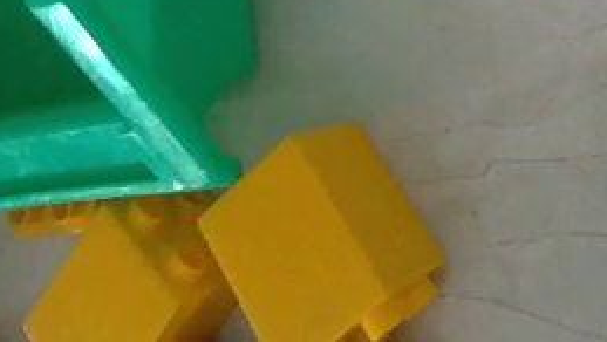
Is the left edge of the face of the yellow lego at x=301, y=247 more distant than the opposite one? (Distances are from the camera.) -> yes
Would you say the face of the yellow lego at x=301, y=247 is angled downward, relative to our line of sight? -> yes
